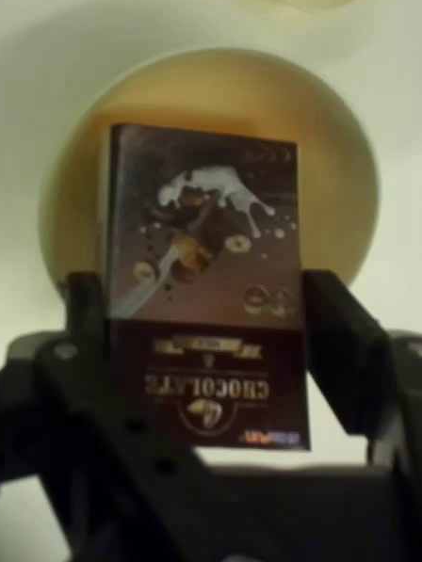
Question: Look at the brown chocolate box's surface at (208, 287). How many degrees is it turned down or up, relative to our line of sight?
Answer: 8° up

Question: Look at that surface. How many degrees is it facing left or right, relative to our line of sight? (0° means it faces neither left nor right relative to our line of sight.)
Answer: 19° right

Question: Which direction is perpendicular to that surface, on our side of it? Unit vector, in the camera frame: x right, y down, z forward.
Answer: [0.33, -0.13, -0.94]

